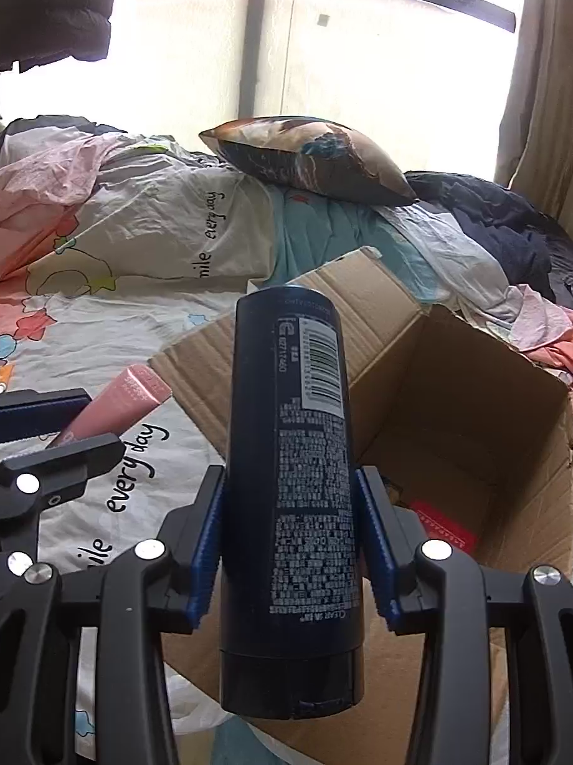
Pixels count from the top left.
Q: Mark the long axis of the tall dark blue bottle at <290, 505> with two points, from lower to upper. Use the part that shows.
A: <298, 718> and <284, 286>
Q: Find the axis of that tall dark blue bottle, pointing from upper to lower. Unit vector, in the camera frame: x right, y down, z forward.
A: x=0.03, y=0.88, z=-0.47
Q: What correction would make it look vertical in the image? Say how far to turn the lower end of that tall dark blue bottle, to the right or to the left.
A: Turn it 2 deg left.
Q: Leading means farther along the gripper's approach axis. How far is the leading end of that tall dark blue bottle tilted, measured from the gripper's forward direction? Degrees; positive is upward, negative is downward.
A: 47
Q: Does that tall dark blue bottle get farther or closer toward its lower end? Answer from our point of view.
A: Closer.
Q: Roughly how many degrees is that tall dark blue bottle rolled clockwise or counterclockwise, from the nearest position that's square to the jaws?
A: 3 deg CCW.
